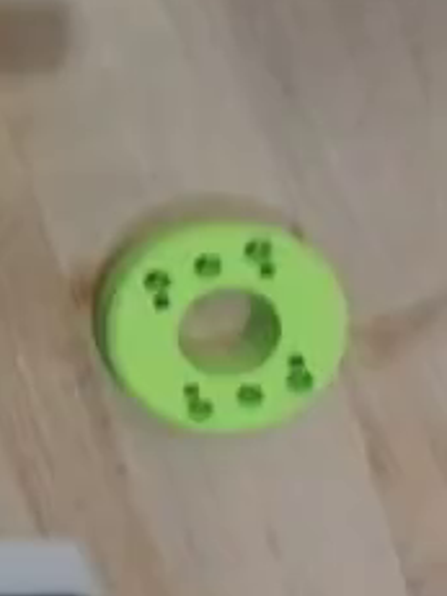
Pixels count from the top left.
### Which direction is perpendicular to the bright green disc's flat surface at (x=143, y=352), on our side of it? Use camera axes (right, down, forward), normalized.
(0.42, 0.25, -0.87)

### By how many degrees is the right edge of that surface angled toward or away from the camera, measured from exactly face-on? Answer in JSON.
{"direction": "away", "degrees": 22}

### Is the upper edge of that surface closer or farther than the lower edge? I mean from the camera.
closer

